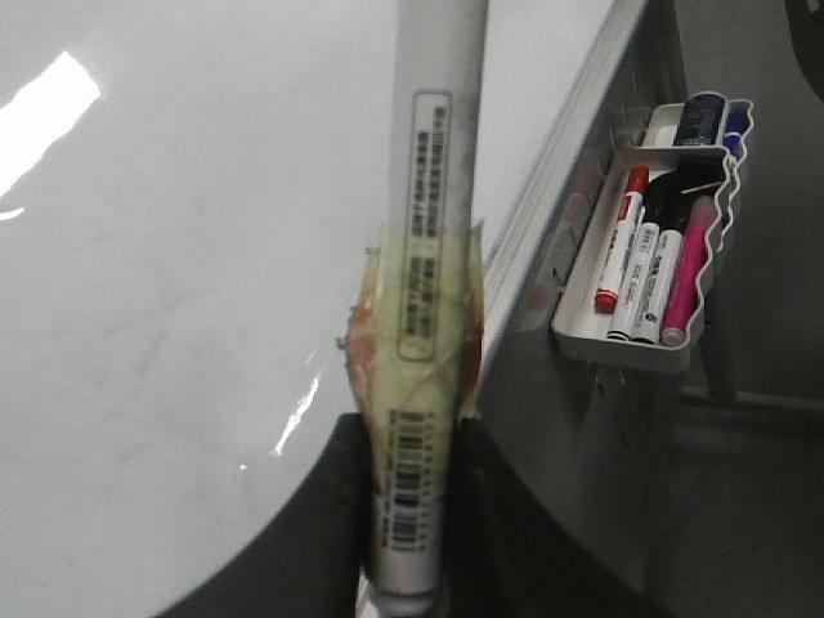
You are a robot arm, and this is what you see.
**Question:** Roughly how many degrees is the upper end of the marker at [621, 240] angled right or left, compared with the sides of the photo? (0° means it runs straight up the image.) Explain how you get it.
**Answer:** Ends: upper [642, 165]; lower [602, 312]
Result: 15 degrees right

